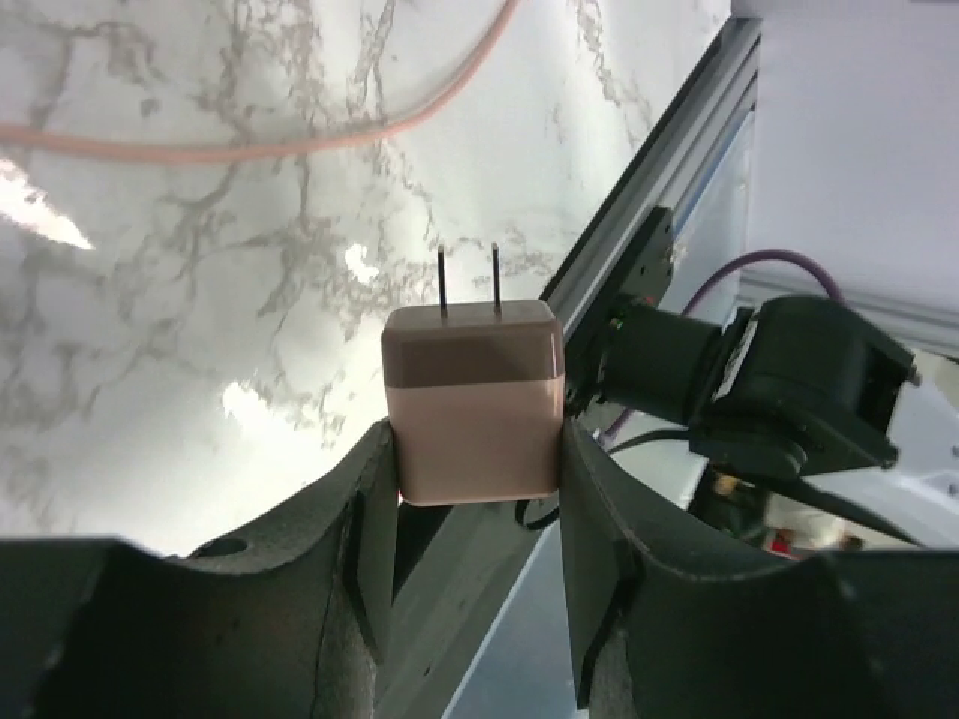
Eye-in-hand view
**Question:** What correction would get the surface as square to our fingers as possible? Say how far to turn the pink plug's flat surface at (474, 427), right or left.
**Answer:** Turn it left by 1 deg.

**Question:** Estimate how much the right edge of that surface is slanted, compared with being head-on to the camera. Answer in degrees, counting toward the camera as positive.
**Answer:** 0

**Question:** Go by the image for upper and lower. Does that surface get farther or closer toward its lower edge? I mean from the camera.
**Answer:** Farther.

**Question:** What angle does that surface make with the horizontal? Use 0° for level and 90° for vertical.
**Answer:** 54 deg.

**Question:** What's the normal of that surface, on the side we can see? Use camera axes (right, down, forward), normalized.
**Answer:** (0.00, 0.37, -0.93)

